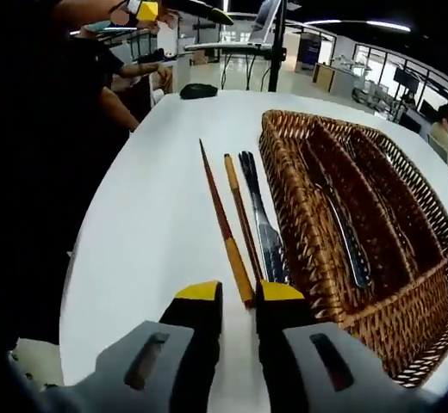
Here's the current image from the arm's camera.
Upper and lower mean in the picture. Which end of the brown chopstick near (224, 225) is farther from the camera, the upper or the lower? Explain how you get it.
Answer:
Ends: upper (199, 140); lower (251, 307)
Axis, lower to upper (right, down, forward): x=-0.24, y=-0.74, z=0.62
Result: upper
